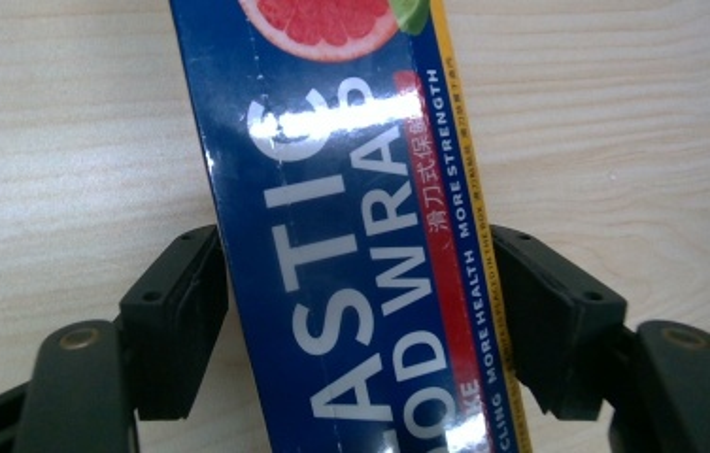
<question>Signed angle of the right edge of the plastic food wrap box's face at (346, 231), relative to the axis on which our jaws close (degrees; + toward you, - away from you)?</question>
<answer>-11</answer>
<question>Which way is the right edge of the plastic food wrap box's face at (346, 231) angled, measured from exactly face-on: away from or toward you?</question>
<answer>Away from me</answer>
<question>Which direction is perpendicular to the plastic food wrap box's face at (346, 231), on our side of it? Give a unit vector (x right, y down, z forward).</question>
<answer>(0.30, 0.00, -0.95)</answer>
